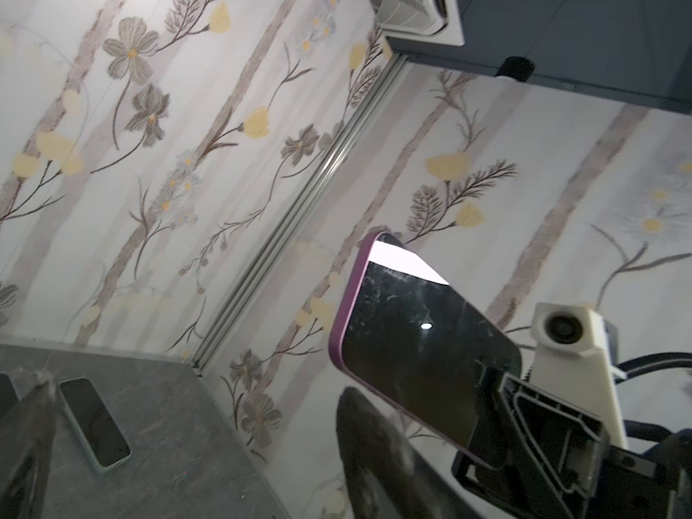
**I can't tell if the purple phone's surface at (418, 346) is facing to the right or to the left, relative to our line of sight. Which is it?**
Right.

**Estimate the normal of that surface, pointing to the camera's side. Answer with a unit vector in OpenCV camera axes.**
(0.73, 0.00, -0.68)

